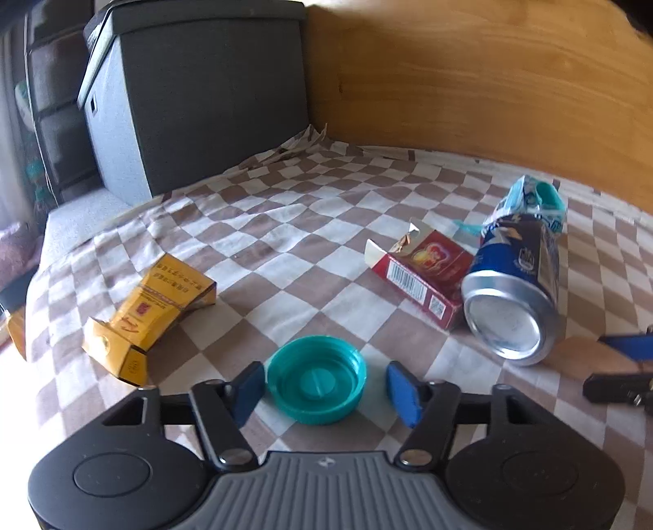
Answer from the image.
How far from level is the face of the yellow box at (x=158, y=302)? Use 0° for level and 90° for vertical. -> 18 degrees.
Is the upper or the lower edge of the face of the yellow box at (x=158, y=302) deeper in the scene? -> Upper.
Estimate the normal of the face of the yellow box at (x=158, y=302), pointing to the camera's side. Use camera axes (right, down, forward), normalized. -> [0.23, -0.75, -0.61]
